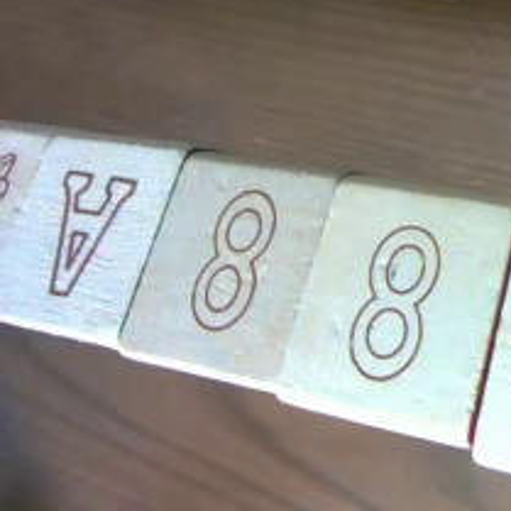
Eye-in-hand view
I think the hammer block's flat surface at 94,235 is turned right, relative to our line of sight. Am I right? No.
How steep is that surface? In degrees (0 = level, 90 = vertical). 31°.
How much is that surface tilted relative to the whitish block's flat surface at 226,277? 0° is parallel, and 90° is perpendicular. 3°.
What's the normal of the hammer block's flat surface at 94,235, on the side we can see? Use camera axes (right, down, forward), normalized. x=-0.77, y=-0.11, z=-0.63
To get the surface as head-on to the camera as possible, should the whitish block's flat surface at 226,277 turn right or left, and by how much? Turn it 49° right.
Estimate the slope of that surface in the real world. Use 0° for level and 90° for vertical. 32°.
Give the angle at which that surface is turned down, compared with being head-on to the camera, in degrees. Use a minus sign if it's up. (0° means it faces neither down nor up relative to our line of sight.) -9
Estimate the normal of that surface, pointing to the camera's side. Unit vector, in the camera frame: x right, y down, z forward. x=-0.74, y=-0.12, z=-0.66
